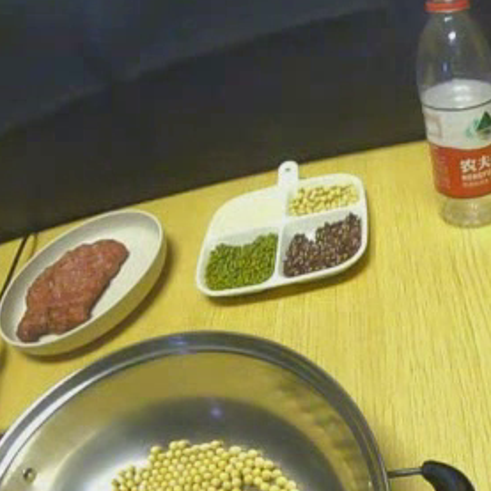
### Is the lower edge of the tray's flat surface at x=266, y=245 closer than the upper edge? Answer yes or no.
Yes

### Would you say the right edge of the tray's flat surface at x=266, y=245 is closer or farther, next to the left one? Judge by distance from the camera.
Closer

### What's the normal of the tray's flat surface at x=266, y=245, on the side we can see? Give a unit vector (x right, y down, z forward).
(-0.39, -0.74, -0.55)

